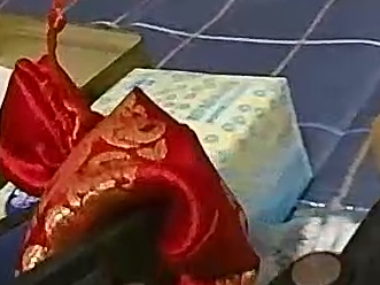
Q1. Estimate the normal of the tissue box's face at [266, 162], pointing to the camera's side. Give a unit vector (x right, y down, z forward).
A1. x=0.78, y=0.08, z=-0.62

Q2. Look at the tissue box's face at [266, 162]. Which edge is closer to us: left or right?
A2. left

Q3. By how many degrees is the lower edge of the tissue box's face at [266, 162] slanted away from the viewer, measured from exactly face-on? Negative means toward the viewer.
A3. 7

